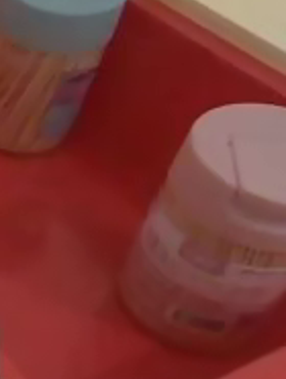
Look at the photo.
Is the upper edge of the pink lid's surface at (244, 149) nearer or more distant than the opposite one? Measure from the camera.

more distant

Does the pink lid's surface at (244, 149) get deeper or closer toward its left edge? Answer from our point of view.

closer

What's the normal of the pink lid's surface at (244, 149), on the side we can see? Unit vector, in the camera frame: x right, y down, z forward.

x=0.22, y=-0.74, z=-0.64

